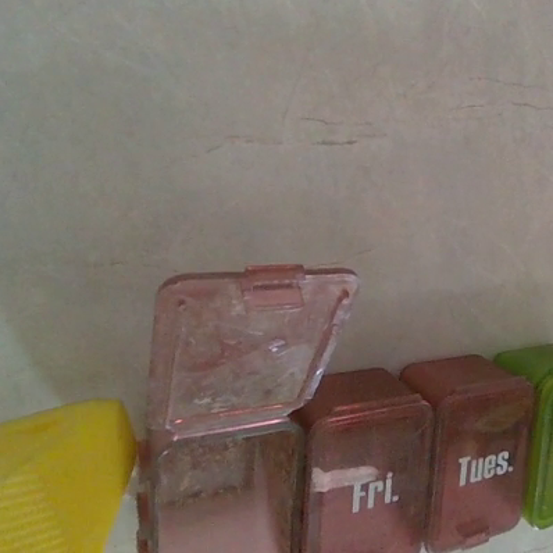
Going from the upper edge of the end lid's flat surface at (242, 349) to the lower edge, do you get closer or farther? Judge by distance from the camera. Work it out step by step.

Normal (right, down, forward): [0.19, 0.51, -0.84]
Result: Farther.

